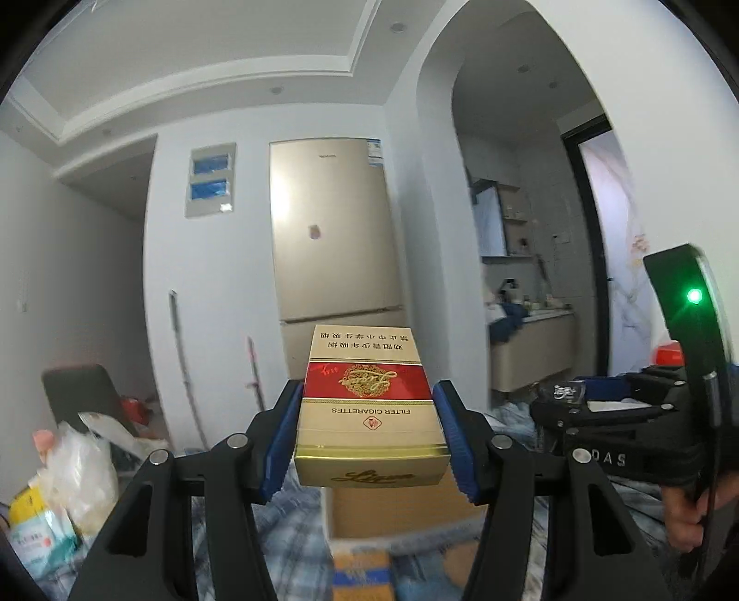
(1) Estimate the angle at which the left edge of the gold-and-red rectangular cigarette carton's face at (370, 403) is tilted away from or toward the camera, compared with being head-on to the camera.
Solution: 4 degrees toward the camera
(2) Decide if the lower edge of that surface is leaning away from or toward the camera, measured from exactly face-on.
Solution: toward the camera
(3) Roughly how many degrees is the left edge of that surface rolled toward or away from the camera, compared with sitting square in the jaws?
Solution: 2 degrees toward the camera
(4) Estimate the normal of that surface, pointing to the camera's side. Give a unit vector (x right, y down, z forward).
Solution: [0.05, -0.90, -0.44]
